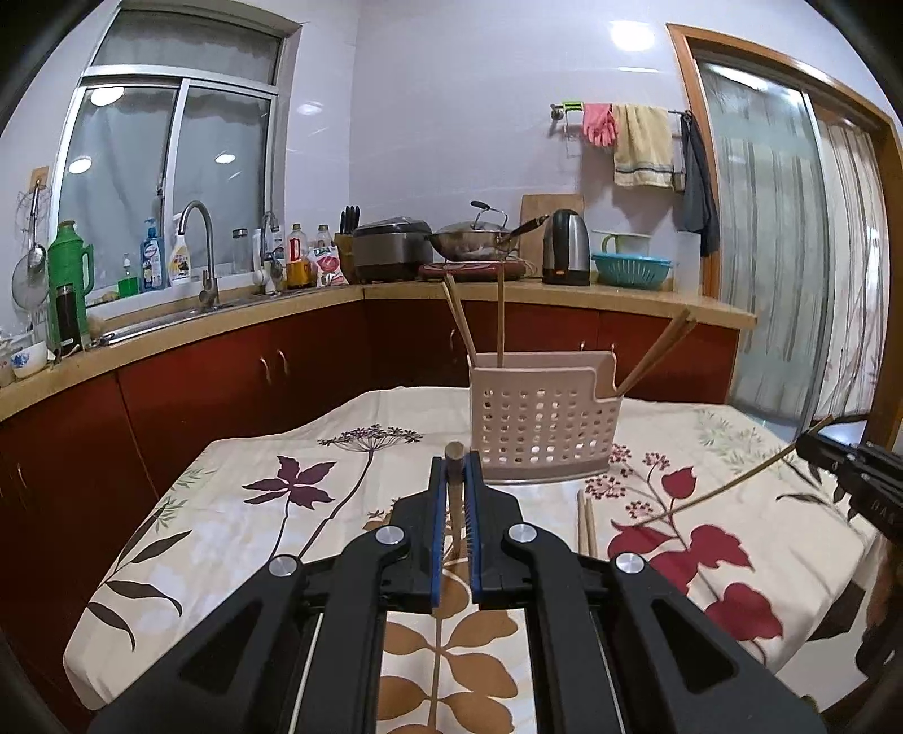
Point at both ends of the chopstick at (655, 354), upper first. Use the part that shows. (691, 311) and (616, 395)
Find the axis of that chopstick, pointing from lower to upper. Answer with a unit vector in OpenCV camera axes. [0.36, -0.67, -0.65]
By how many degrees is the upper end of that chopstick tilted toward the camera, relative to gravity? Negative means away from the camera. 9
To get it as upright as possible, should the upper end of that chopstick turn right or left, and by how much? Turn it left by 33°
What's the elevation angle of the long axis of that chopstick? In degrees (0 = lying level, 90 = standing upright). 56°
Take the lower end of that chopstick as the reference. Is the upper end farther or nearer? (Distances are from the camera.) Nearer
